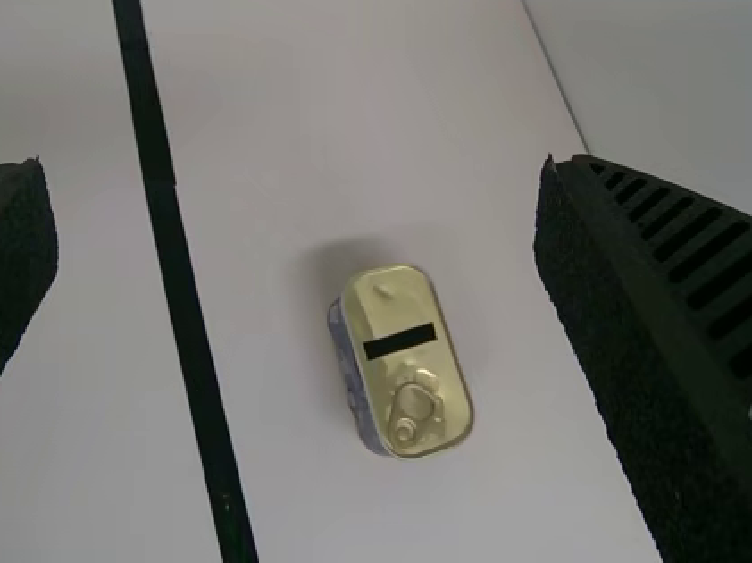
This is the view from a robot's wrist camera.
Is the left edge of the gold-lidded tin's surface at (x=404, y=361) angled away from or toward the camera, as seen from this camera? Toward the camera
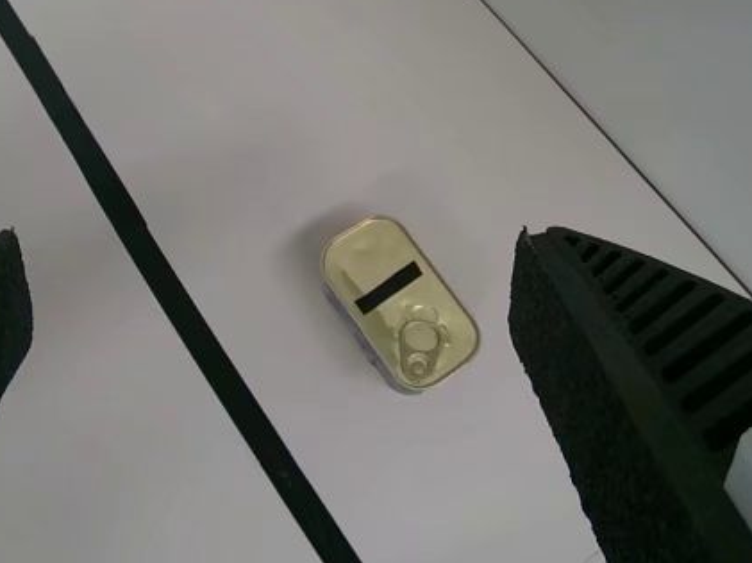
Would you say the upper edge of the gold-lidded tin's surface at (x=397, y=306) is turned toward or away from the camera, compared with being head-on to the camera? Away from the camera
